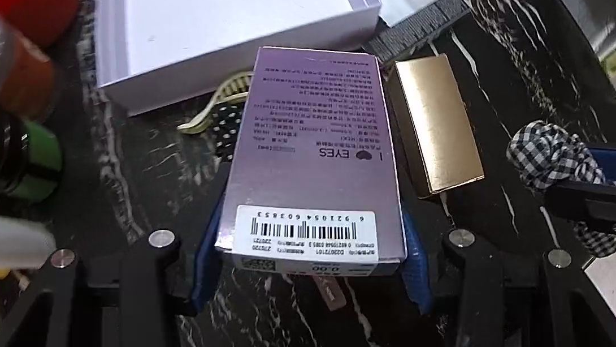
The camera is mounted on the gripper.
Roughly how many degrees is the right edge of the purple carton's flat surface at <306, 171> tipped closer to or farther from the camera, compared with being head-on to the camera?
Farther by 6°.
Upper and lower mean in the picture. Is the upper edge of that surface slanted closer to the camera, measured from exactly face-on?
No.
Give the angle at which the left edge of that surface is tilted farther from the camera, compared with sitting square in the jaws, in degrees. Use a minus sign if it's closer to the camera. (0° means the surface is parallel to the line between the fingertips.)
-4
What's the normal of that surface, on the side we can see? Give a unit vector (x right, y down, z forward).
(0.09, -0.50, -0.86)
